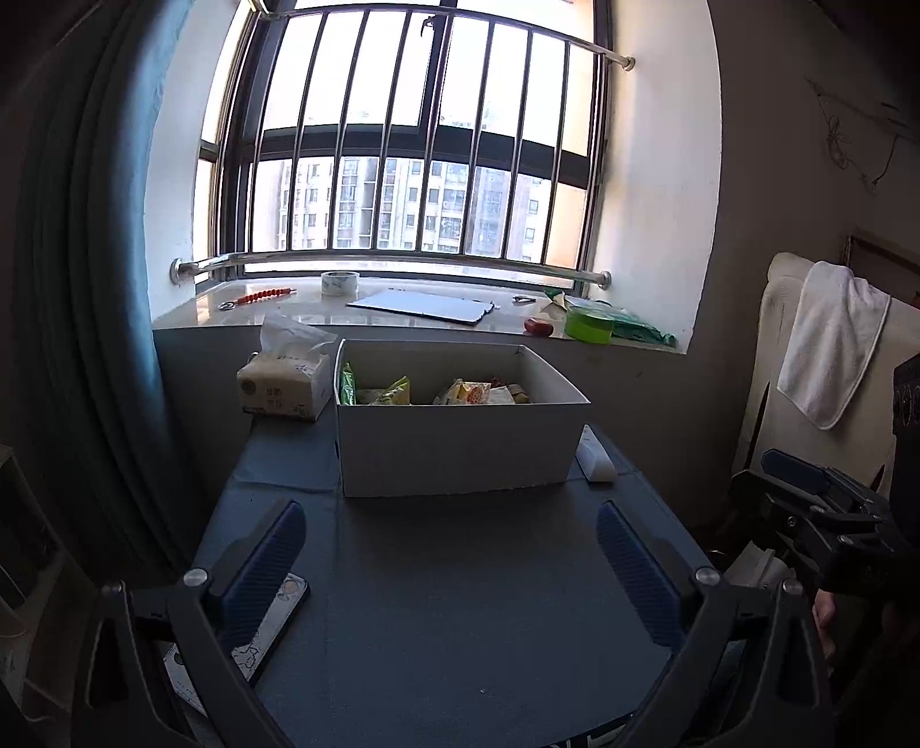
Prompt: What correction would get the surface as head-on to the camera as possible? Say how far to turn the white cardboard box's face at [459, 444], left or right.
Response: turn it 17° left

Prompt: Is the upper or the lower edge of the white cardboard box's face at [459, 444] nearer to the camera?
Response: upper

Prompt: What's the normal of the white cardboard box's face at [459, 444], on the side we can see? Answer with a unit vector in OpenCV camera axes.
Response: x=0.23, y=0.41, z=-0.88

